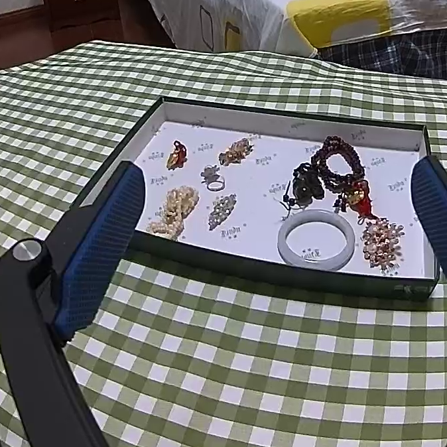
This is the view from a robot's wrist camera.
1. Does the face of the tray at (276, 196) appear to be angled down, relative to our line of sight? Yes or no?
no
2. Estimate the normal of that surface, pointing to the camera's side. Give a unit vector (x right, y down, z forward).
[-0.10, -0.64, -0.76]
